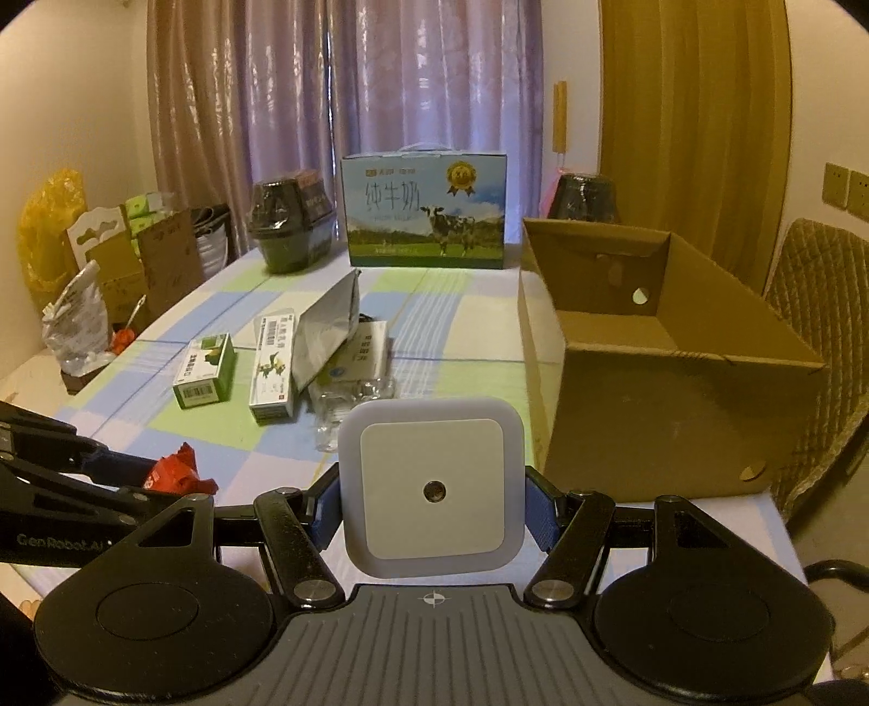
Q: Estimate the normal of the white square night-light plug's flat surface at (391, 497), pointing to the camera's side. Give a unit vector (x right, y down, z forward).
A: (0.05, -0.26, -0.96)
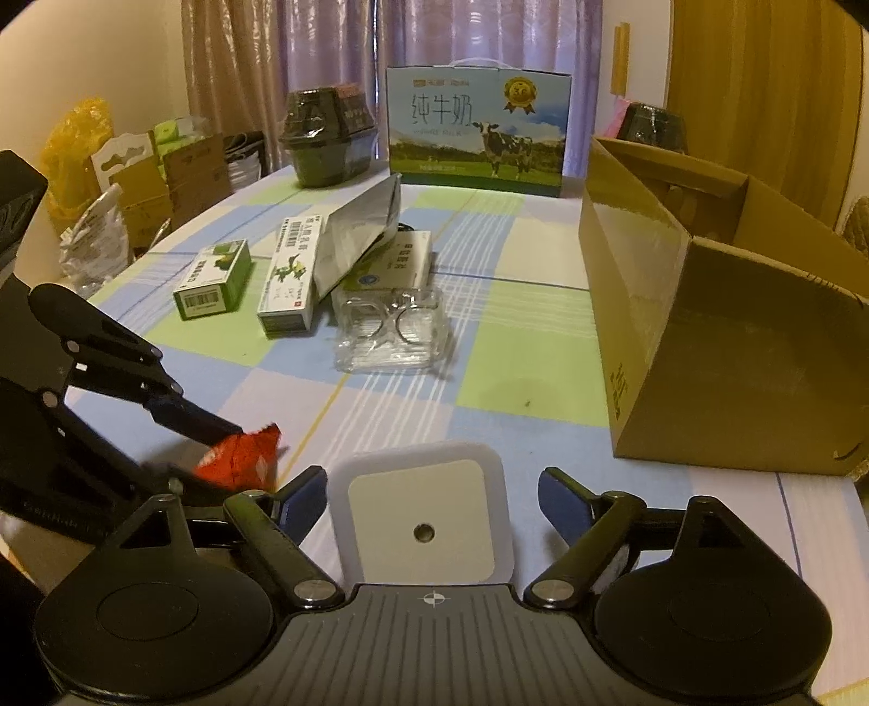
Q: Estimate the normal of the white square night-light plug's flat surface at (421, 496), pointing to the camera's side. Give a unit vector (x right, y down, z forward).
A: (0.06, -0.40, -0.91)
